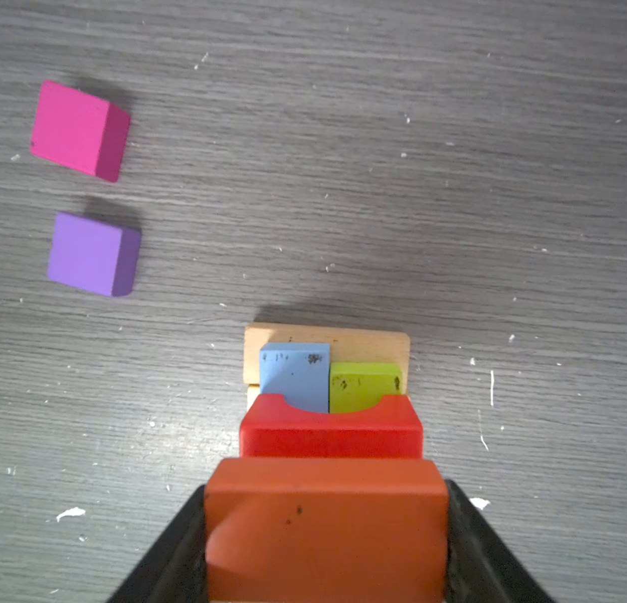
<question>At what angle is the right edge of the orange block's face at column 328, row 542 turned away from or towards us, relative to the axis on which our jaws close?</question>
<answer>towards by 1°</answer>
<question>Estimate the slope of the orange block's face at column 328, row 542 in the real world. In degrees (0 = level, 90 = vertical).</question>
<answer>6°</answer>
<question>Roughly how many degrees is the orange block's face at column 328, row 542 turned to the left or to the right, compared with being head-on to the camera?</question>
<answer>left by 1°</answer>
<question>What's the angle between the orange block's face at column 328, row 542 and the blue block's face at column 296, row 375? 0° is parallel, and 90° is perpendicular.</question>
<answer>4°</answer>
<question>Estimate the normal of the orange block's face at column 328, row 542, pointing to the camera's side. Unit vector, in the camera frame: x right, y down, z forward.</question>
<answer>x=-0.06, y=0.00, z=-1.00</answer>
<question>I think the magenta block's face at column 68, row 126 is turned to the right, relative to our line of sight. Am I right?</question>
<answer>no</answer>
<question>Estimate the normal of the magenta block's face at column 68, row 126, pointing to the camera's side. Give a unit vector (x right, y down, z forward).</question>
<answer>x=-0.09, y=0.11, z=-0.99</answer>
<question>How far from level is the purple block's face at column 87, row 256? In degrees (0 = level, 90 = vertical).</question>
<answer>0°</answer>
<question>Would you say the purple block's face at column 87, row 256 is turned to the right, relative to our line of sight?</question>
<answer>no</answer>
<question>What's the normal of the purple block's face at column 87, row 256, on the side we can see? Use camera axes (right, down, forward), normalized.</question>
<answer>x=-0.08, y=0.10, z=-0.99</answer>
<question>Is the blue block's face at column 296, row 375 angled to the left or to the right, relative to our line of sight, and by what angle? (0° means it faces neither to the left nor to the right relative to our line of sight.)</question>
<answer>left by 9°</answer>
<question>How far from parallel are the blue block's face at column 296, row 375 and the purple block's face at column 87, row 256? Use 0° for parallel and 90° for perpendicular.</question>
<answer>2°</answer>
